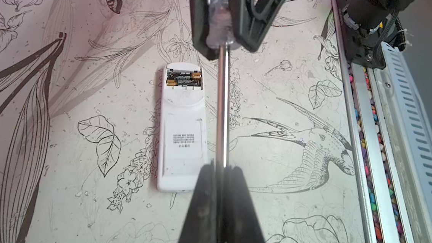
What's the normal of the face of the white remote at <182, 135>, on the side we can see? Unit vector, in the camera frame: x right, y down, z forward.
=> (0.21, -0.38, -0.90)
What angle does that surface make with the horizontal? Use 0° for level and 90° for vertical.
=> 2 deg
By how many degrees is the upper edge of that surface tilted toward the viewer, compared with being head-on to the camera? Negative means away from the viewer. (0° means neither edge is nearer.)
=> -20
